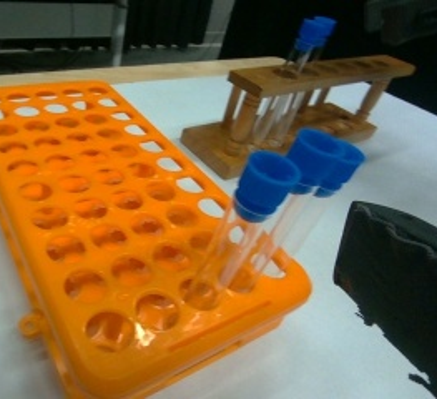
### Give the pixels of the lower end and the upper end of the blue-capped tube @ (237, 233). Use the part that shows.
(195, 308) and (280, 156)

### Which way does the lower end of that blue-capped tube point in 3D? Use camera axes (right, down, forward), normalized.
x=-0.31, y=0.70, z=0.65

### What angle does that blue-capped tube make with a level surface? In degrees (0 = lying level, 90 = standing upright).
85 deg

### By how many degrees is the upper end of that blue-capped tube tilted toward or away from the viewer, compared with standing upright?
4 deg toward

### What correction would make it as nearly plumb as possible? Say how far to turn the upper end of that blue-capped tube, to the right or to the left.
turn it 2 deg left

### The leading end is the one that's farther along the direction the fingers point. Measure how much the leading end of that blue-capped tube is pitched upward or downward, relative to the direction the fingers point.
62 deg down

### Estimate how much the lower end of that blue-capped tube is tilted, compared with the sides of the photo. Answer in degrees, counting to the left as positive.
29

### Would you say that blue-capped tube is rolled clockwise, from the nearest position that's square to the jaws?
yes

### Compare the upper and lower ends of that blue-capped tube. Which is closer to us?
upper

